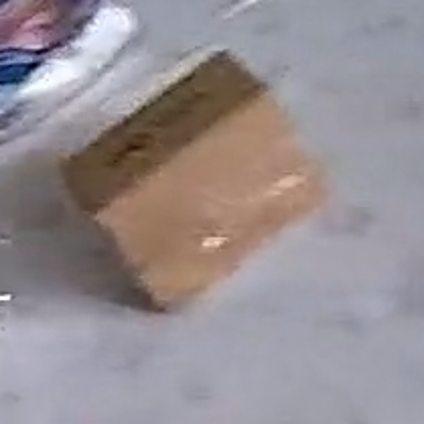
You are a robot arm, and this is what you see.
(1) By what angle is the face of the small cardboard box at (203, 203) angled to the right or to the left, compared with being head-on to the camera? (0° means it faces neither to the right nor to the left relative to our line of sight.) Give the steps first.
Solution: Normal (right, down, forward): [0.36, 0.42, -0.83]
Result: 23 deg right
